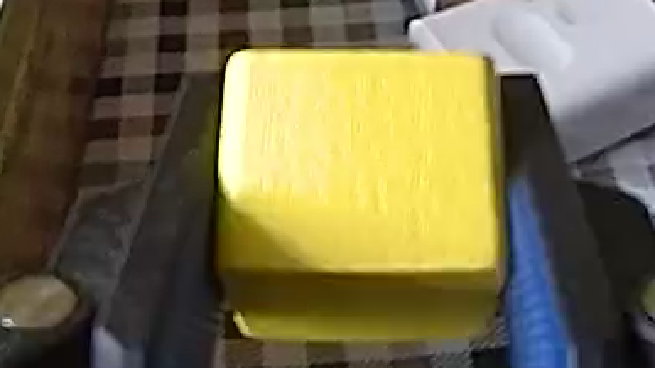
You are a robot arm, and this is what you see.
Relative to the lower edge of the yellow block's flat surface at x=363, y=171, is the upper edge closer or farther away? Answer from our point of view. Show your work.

Normal (right, down, forward): (-0.05, -0.31, -0.95)
Result: Farther away

